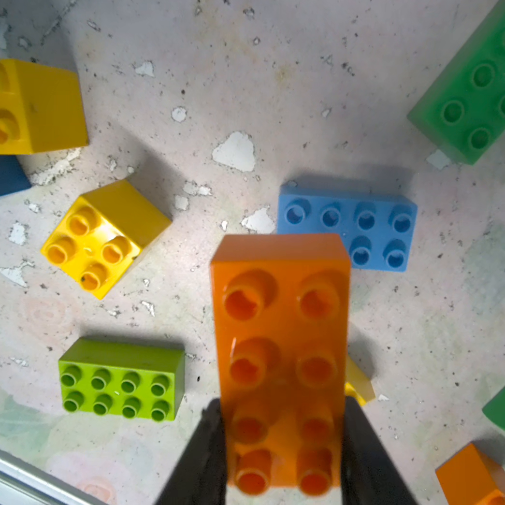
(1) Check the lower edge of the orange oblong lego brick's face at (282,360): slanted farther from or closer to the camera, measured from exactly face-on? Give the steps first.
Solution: Normal (right, down, forward): [-0.04, 0.33, -0.94]
Result: Farther.
